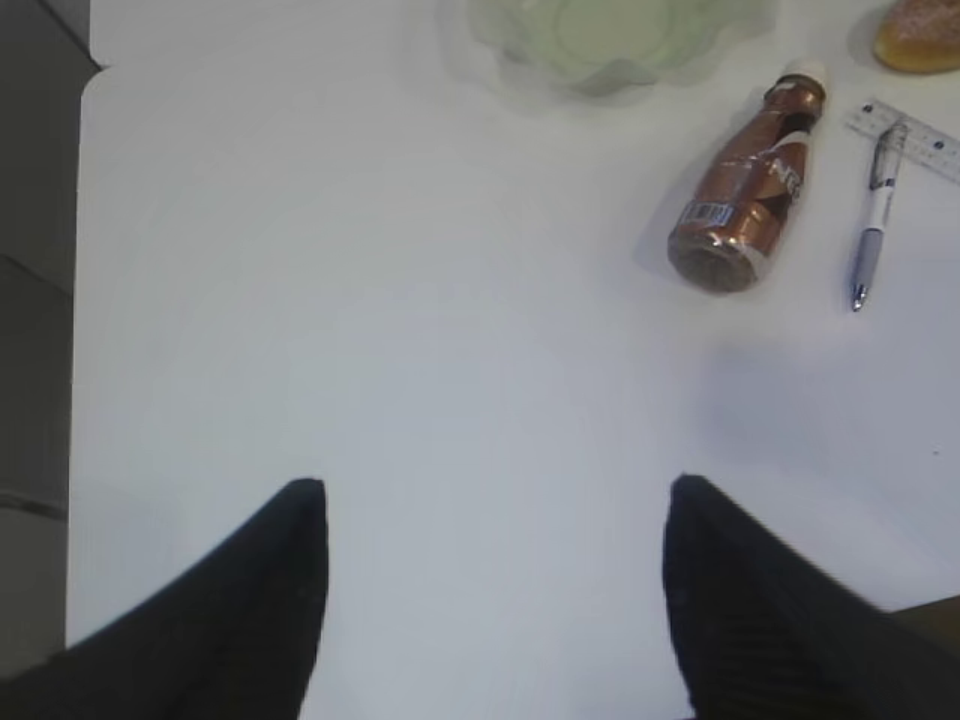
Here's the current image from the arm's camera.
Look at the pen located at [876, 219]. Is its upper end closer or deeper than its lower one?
Deeper.

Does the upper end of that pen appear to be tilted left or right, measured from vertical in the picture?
Right.

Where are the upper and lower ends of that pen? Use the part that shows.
[895, 121] and [857, 311]

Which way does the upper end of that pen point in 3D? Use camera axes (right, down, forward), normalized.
[0.35, -0.89, 0.31]

